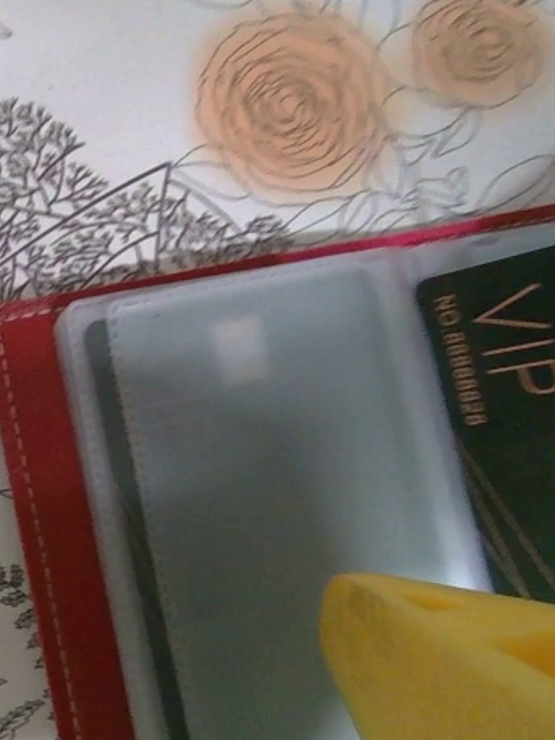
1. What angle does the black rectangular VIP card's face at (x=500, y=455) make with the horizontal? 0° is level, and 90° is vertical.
44°
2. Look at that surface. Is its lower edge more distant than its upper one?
yes
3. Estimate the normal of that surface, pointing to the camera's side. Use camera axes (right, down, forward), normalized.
(-0.36, 0.10, -0.93)
